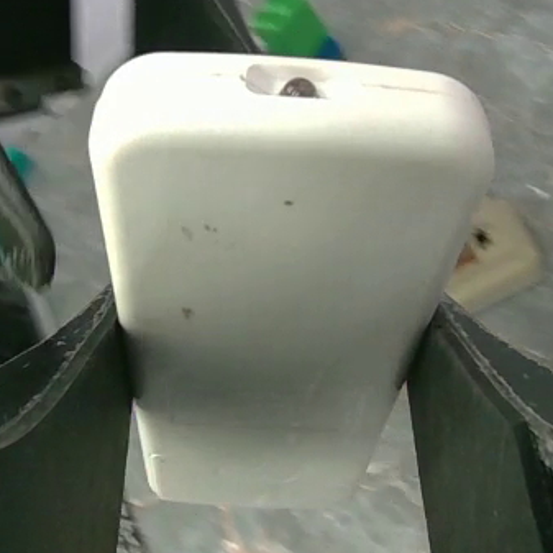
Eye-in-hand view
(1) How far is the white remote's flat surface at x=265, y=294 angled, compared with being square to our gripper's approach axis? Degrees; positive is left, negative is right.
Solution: 1
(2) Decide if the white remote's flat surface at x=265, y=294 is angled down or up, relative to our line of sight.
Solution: Down.
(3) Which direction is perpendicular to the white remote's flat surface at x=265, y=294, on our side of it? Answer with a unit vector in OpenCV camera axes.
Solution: (-0.03, 0.77, -0.64)
